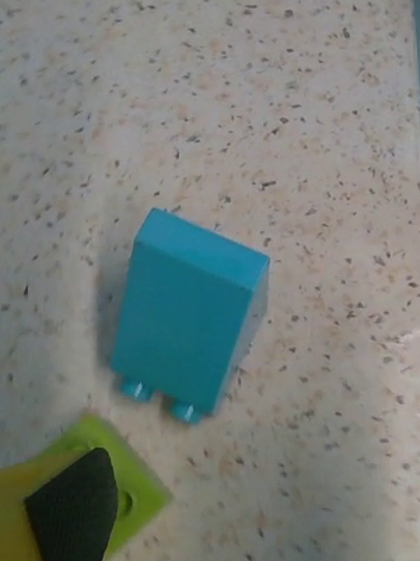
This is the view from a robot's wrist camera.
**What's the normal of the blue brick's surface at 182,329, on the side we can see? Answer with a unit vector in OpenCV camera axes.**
[-0.34, 0.48, -0.81]

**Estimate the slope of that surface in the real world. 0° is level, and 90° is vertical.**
50 degrees

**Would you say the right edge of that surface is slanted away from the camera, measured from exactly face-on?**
no

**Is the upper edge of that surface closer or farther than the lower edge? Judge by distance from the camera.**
closer

